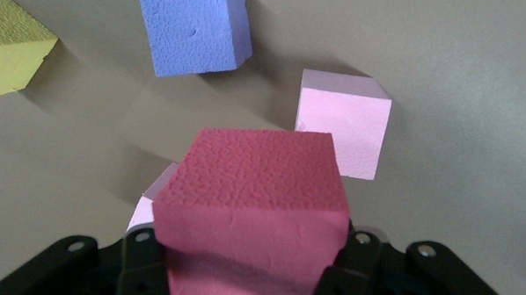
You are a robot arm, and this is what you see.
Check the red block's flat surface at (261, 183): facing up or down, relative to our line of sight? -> up
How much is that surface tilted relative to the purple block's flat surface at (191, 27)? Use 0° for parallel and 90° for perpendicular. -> 86°
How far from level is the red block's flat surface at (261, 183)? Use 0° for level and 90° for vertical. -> 86°
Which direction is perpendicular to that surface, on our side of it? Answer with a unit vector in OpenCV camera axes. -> (0.00, -0.88, -0.47)
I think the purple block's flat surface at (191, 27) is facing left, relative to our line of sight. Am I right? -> yes
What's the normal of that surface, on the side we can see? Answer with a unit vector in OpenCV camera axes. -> (-0.13, 0.40, -0.91)
